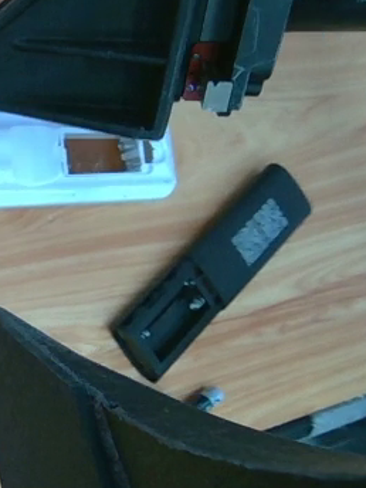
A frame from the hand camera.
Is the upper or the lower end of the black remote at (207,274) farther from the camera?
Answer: The upper end
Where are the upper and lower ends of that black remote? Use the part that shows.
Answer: (295,174) and (128,363)
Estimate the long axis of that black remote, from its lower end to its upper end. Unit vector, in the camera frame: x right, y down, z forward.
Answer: x=0.52, y=-0.66, z=0.54
